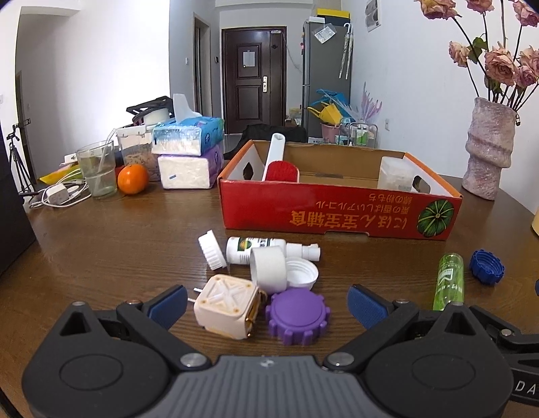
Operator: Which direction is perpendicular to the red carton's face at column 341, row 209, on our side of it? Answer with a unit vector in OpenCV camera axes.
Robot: [-0.10, 0.51, -0.85]
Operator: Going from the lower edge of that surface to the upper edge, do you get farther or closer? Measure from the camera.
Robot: Closer
